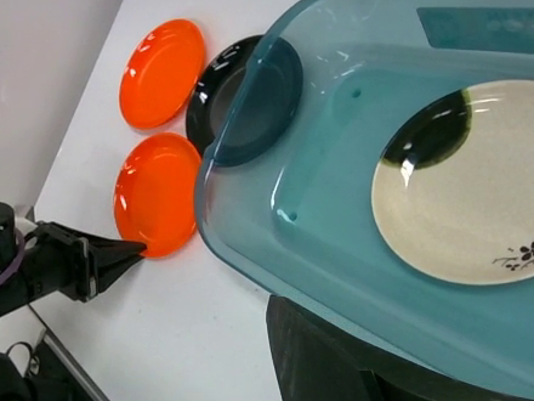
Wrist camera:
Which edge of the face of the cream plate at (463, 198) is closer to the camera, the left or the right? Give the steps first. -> Normal (right, down, forward): (-0.49, -0.28, -0.82)
Result: right
